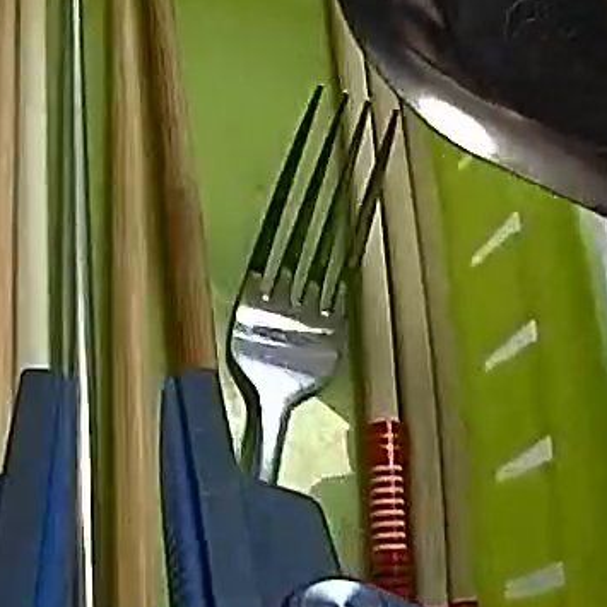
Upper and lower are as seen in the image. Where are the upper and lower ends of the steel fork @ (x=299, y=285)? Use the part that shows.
(x=344, y=91) and (x=249, y=477)
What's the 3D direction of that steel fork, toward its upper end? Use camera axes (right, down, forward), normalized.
[0.20, -0.84, 0.50]
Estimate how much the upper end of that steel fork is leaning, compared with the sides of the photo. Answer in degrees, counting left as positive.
-14
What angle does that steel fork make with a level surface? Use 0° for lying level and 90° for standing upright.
4 degrees
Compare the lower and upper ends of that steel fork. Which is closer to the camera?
The lower end
